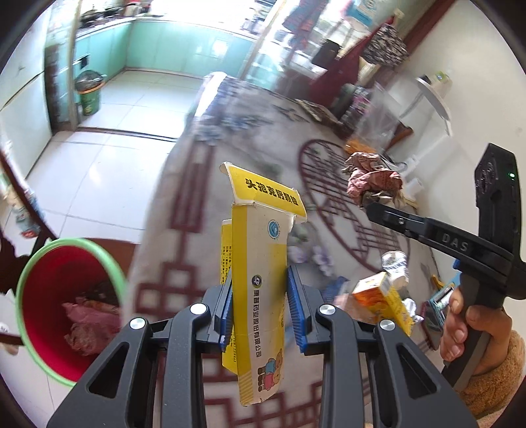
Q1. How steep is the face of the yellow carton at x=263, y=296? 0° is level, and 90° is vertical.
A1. 25°

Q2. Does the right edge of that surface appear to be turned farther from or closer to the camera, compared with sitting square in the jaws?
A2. farther

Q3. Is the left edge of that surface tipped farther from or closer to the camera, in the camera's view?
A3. closer

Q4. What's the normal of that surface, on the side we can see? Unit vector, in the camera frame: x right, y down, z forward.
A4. (0.67, -0.18, -0.72)

